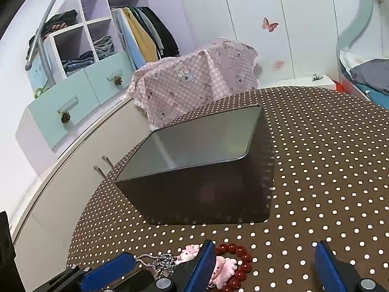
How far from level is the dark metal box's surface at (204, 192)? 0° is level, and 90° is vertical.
89 deg.

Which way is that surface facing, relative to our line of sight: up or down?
Down.

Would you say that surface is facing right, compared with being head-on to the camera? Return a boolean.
False

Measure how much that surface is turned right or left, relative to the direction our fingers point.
6 deg left.

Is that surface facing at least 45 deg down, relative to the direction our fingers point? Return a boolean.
False

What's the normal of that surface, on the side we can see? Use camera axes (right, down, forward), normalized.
[-0.34, 0.54, -0.77]

